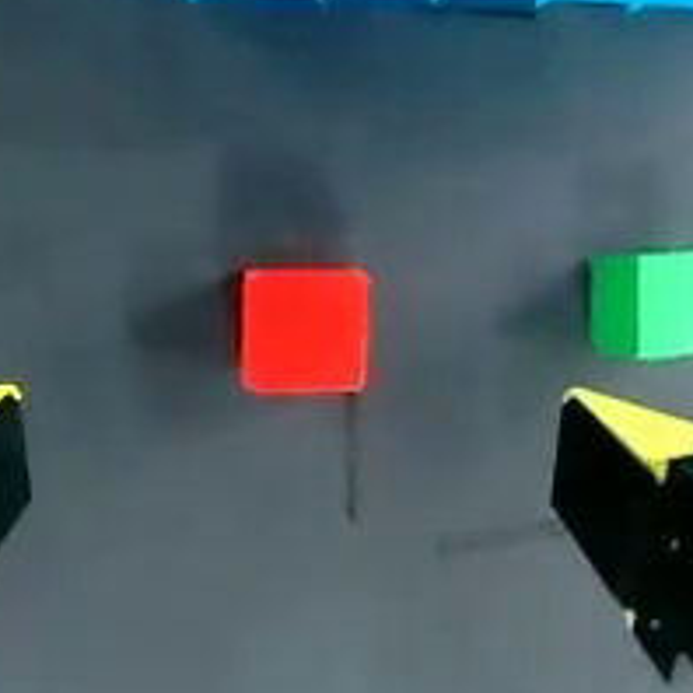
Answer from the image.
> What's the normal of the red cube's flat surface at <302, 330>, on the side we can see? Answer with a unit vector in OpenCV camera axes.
[0.15, 0.16, -0.98]
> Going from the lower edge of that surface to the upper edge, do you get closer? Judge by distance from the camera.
yep
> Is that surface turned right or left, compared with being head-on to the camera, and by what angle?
right by 5°
